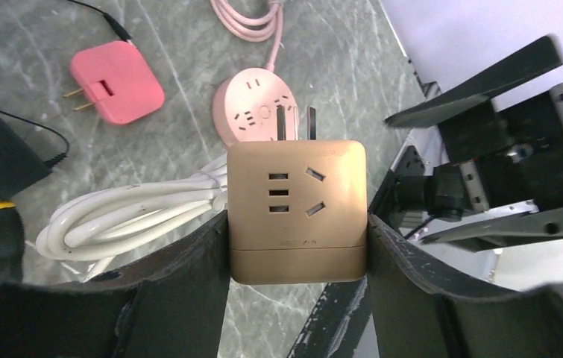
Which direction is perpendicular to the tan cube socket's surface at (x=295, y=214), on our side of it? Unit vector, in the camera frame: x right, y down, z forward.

(-0.04, 0.11, -0.99)

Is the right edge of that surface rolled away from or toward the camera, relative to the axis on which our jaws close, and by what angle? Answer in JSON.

{"direction": "away", "degrees": 4}

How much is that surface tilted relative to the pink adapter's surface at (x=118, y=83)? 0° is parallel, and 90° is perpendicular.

39°.

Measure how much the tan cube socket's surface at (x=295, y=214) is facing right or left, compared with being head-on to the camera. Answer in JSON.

{"direction": "none", "degrees": 0}

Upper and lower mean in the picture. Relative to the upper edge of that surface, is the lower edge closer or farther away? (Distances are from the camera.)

Farther away.

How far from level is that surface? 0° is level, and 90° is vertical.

40°.

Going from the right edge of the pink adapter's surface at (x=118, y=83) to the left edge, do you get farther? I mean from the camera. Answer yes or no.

No.

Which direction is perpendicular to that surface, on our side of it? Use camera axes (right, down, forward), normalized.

(0.59, -0.02, -0.80)

